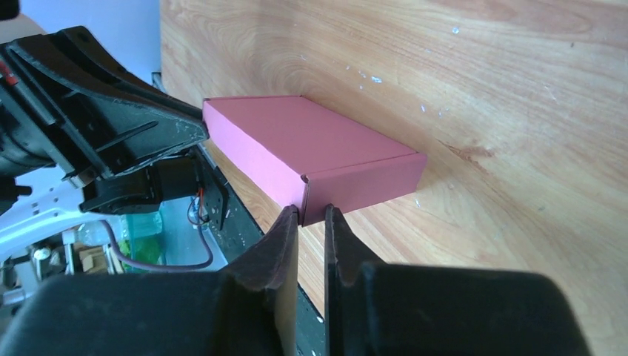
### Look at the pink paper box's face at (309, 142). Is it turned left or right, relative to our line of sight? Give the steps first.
Normal (right, down, forward): (0.12, -0.88, -0.47)
Result: Right.

